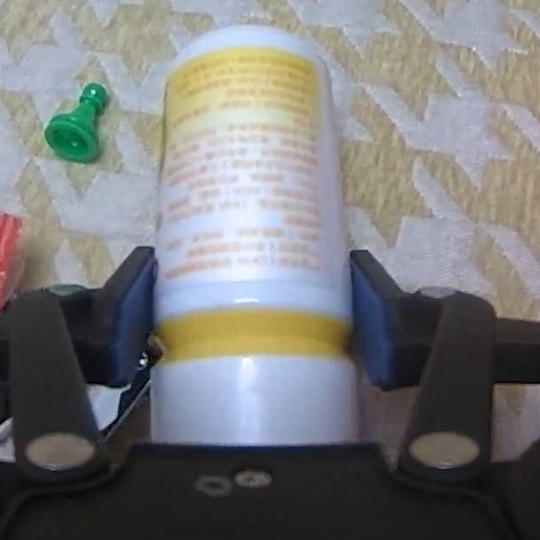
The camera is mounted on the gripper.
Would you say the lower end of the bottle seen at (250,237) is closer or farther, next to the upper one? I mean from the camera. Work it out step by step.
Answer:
Ends: lower (255,446); upper (246,26)
Axis, upper to lower (right, down, forward): (0.03, 0.93, -0.36)
Result: closer
